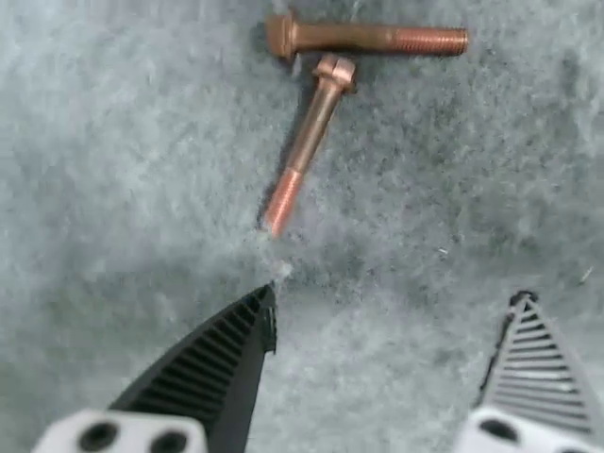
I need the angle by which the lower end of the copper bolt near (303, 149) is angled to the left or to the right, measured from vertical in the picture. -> 23° to the left
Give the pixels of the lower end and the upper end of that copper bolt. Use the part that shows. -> (268, 234) and (342, 57)
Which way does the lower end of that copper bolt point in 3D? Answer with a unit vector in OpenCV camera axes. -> x=-0.39, y=0.89, z=0.23
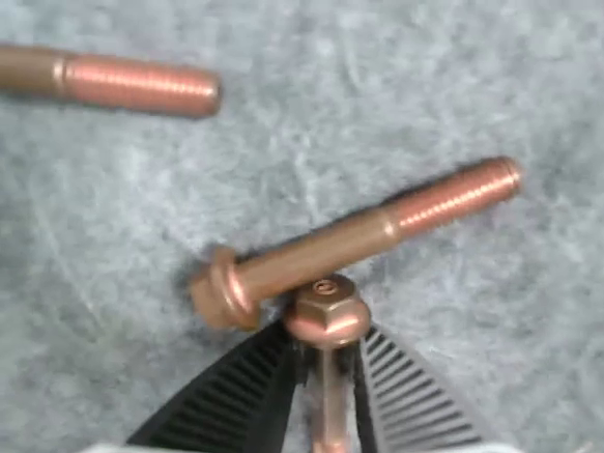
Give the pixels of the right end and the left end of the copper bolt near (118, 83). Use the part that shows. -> (220, 97) and (0, 68)
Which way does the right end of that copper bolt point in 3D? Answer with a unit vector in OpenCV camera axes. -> x=0.99, y=0.11, z=0.03
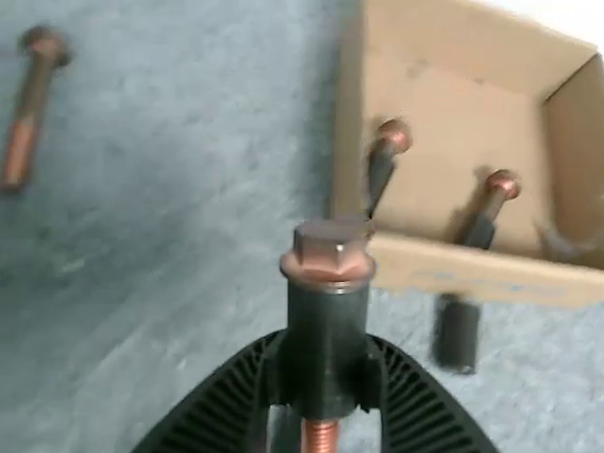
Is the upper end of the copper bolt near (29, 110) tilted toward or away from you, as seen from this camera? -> away from me
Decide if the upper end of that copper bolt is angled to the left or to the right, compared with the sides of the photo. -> to the right
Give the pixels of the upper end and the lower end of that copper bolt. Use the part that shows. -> (53, 29) and (7, 190)
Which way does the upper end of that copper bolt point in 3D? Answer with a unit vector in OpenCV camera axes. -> x=0.05, y=-0.92, z=0.38
